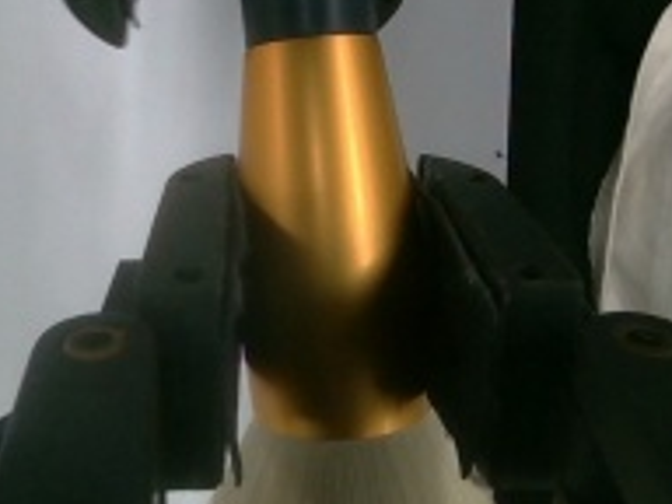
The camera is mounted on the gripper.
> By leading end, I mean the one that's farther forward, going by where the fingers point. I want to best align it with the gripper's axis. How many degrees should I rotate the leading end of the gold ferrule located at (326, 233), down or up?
Turn it 68° down
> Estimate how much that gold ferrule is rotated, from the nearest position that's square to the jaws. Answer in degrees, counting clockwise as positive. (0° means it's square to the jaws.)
-2
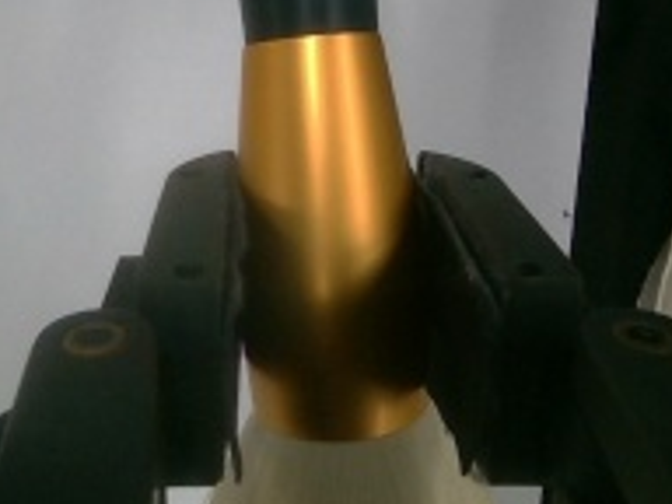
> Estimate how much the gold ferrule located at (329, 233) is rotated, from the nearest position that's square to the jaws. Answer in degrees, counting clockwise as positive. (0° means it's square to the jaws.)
-3
